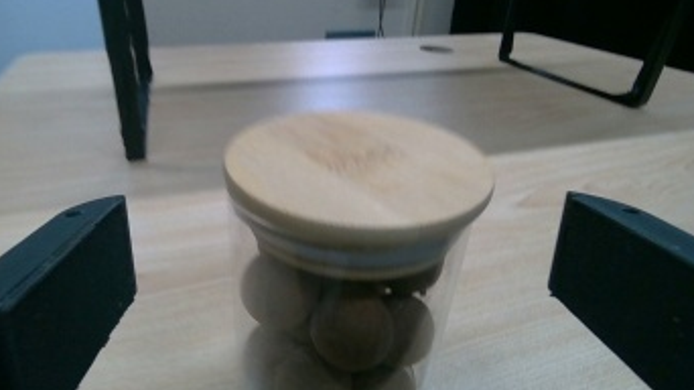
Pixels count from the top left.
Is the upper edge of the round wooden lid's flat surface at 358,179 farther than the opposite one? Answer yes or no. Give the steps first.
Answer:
Normal (right, down, forward): (0.08, -0.86, -0.51)
Result: yes
